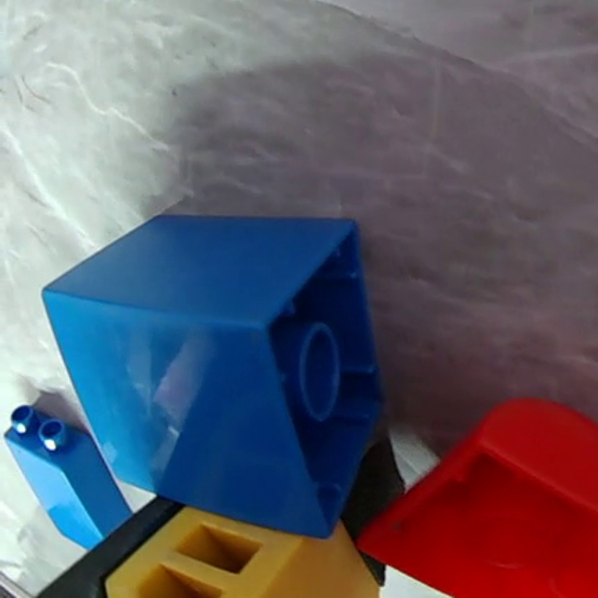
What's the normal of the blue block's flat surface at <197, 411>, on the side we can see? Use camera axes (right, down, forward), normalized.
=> x=-0.38, y=0.40, z=-0.84
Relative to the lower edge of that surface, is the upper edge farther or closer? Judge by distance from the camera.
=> Closer.
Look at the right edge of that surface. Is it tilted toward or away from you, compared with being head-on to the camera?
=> Toward.
